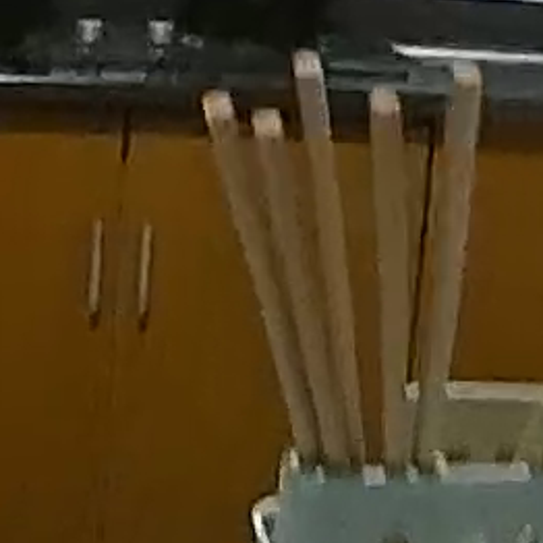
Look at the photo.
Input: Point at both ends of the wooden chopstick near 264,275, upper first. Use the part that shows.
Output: 213,89 and 310,462
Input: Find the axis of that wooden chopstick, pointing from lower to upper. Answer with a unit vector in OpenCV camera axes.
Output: (-0.19, -0.76, -0.62)
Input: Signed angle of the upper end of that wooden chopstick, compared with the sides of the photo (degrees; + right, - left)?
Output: -14
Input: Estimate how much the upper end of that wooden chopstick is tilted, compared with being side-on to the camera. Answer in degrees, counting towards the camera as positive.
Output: 40
